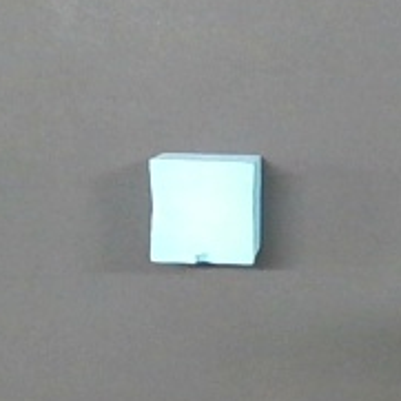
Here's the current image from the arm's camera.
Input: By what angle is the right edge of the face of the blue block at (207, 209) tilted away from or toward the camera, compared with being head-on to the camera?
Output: 7° toward
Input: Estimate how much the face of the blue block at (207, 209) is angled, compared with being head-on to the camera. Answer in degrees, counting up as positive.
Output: -6
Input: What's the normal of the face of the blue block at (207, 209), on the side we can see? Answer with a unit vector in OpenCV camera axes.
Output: (-0.13, 0.09, -0.99)
